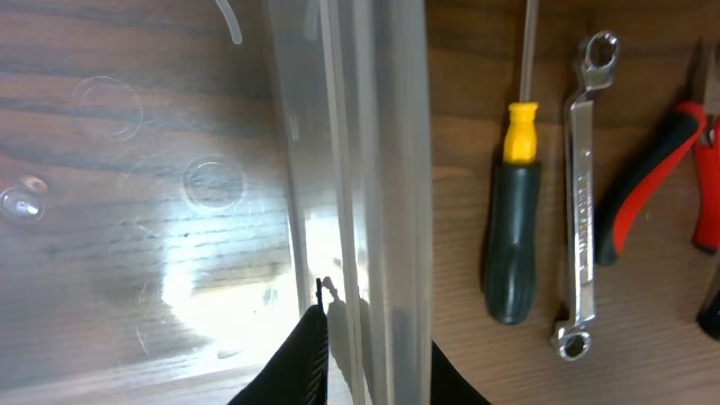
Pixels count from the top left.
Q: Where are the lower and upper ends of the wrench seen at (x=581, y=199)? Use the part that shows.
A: (x=578, y=363) and (x=583, y=35)
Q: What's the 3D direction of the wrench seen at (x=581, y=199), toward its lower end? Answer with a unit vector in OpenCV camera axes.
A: [0.16, 0.95, 0.29]
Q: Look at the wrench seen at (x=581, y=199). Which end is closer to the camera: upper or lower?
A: the upper end
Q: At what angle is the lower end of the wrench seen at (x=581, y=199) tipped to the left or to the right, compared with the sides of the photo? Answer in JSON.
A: {"direction": "left", "degrees": 1}
